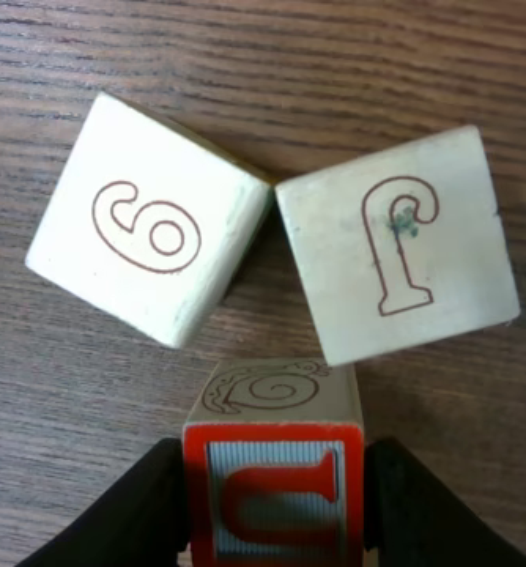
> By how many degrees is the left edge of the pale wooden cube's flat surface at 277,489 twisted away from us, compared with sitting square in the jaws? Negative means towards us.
6
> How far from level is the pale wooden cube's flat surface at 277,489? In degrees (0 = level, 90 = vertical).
3 deg
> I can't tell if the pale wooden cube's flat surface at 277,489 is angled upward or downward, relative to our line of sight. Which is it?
downward
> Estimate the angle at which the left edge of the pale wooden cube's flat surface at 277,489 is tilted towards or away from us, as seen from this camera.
7 deg away from us
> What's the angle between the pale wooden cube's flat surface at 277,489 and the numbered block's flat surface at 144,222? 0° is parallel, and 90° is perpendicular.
2 deg
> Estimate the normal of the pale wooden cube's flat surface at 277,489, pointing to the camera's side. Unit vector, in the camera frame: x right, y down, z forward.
[-0.14, 0.16, -0.98]
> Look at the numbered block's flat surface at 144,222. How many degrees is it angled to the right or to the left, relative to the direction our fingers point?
5 deg to the left
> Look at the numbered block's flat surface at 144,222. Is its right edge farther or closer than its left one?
closer
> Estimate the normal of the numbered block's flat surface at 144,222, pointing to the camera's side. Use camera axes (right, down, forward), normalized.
[-0.13, 0.20, -0.97]
